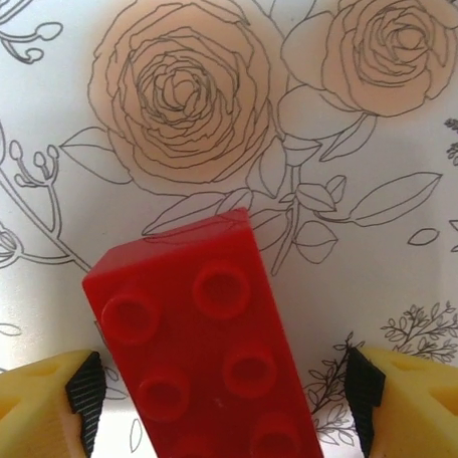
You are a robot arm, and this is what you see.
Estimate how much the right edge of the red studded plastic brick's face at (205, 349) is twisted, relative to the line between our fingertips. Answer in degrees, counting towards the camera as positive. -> 1
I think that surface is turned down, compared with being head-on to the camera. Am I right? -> yes
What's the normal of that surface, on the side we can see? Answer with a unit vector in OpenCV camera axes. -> (0.01, 0.25, -0.97)
